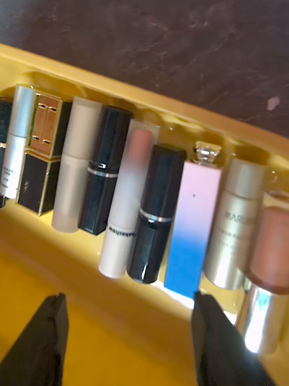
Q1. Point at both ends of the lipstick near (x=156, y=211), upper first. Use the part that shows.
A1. (x=171, y=146) and (x=140, y=282)

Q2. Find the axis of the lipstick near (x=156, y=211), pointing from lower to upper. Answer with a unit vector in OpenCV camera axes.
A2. x=0.22, y=-0.93, z=-0.29

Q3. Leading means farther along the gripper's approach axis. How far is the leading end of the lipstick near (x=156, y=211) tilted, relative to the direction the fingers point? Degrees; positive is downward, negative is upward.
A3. -73

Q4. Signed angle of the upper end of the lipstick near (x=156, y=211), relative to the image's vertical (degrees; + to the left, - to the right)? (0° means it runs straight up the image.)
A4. -13

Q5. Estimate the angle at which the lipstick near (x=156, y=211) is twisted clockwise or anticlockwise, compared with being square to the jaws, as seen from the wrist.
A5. 12 degrees clockwise

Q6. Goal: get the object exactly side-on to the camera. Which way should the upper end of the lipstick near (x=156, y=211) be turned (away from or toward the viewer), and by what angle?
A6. turn it 20 degrees away from the viewer

